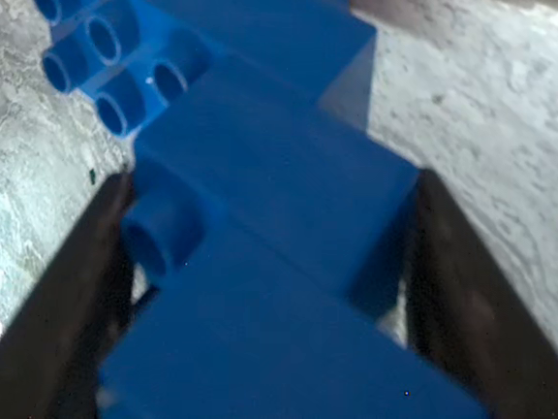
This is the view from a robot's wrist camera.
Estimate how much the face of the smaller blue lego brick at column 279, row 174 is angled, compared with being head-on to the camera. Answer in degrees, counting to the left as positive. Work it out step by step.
Normal (right, down, forward): x=0.06, y=-0.53, z=-0.85
Result: -5
